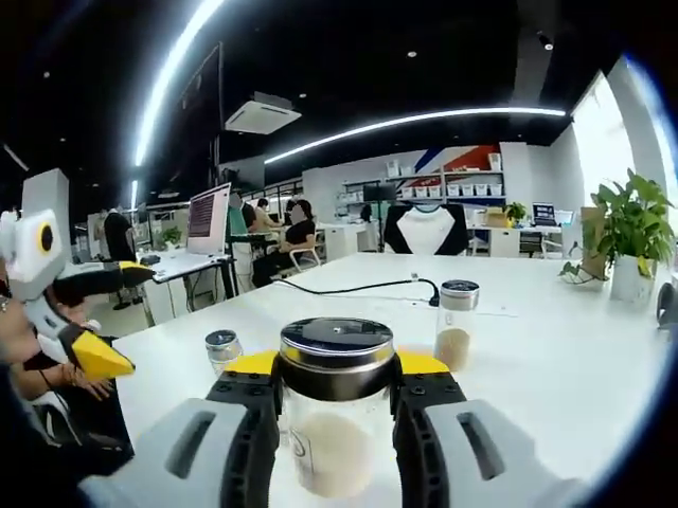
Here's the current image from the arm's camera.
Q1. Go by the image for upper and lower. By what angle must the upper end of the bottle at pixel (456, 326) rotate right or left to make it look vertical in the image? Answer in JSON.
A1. {"turn": "left", "degrees": 9}

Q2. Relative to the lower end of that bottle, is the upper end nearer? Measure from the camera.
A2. Yes.

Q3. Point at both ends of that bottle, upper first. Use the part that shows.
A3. (461, 280) and (446, 371)

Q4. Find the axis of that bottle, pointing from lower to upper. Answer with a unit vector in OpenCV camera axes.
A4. x=-0.06, y=-0.98, z=-0.17

